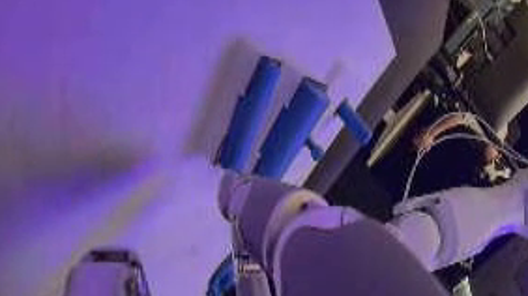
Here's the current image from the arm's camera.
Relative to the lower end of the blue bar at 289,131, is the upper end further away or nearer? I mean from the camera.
nearer
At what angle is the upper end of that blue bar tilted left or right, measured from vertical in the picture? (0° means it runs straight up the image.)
32° right
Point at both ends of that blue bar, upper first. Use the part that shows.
320,84 and 260,179
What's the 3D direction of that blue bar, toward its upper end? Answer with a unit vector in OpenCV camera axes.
(0.51, -0.73, -0.46)
